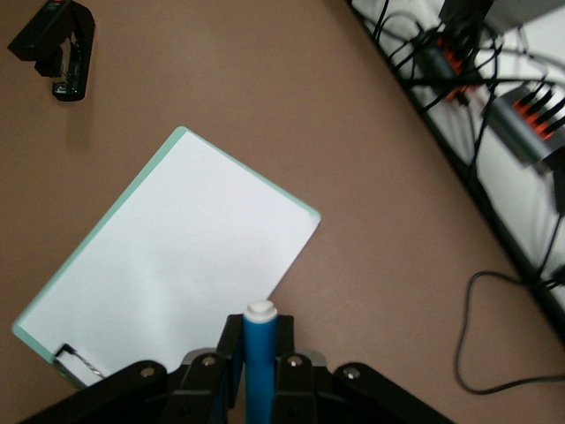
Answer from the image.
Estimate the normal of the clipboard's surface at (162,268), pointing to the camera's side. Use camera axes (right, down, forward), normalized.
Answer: x=-0.02, y=-0.28, z=-0.96
